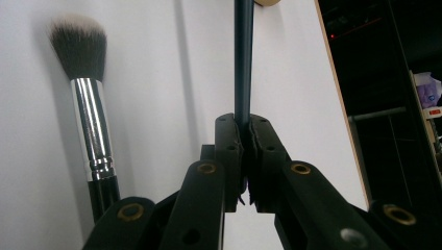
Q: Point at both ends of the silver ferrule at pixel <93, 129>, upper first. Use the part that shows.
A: <86, 78> and <100, 179>
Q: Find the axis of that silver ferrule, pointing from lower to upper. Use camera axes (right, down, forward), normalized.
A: [-0.20, -0.98, 0.10]
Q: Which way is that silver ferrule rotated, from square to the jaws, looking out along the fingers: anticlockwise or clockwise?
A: anticlockwise
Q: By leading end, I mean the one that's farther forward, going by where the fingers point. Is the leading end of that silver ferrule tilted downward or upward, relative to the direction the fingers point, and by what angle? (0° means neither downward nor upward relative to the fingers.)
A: up by 66 degrees
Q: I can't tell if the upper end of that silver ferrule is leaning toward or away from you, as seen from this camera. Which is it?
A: away
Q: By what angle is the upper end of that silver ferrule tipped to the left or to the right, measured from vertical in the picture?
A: left by 8 degrees
